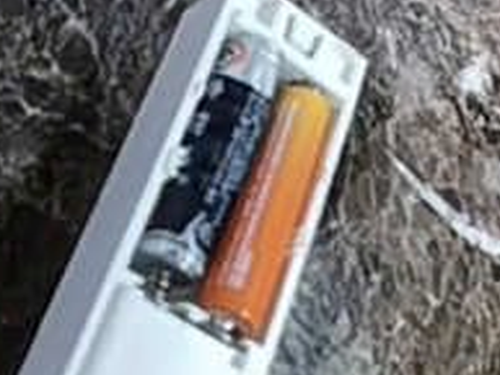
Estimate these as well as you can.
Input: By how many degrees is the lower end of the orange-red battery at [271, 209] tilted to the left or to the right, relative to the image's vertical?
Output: 21° to the left
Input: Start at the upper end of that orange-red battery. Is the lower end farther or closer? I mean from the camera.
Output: closer
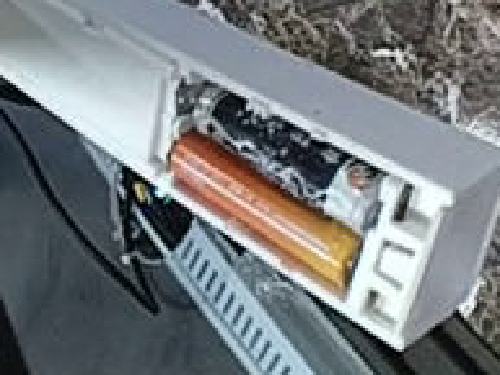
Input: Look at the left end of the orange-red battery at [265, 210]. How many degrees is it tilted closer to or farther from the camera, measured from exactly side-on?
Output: 32° farther from the camera
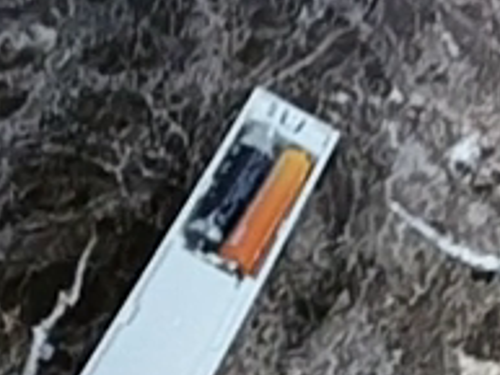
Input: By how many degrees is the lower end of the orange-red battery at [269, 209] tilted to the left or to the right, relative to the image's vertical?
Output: 31° to the left
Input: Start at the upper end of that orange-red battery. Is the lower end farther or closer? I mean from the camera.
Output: closer
